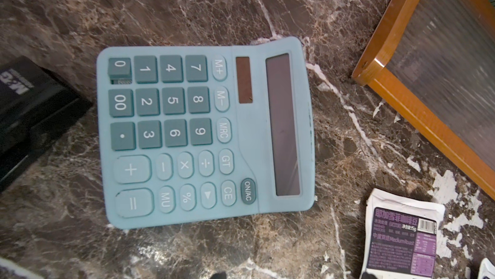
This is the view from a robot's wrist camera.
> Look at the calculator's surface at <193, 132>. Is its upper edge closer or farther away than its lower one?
farther away
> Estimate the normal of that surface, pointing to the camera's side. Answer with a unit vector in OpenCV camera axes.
x=-0.06, y=-0.14, z=-0.99
